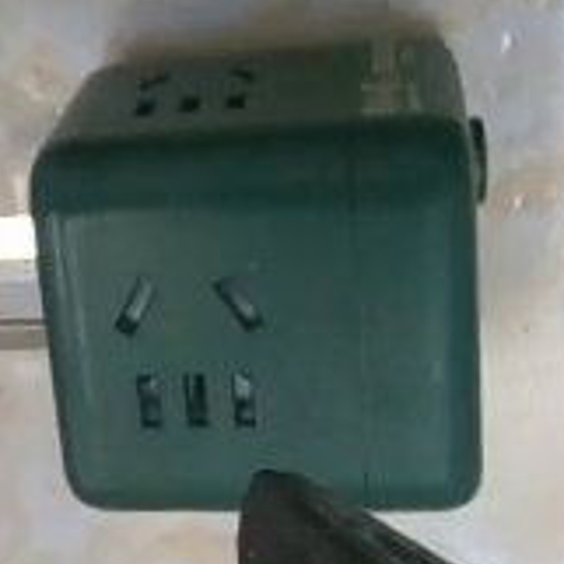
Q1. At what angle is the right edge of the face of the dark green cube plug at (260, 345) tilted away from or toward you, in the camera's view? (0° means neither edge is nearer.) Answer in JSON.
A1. {"direction": "toward", "degrees": 5}

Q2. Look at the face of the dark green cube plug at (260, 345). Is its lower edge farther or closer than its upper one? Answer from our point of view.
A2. Farther.

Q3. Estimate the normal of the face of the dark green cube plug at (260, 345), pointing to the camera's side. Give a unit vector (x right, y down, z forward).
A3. (-0.06, 0.37, -0.93)

